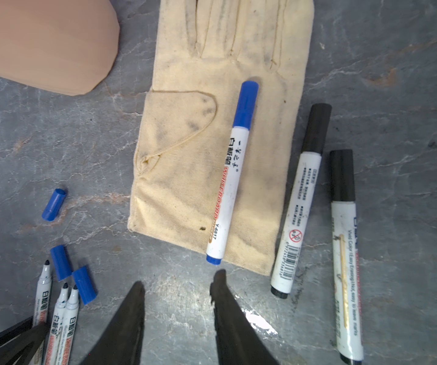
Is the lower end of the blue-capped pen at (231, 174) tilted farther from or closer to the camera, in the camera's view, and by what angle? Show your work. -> Ends: lower (213, 264); upper (250, 80)
Axis, upper to lower (right, down, forward): x=-0.21, y=0.98, z=0.00
Result: closer to the camera by 3°
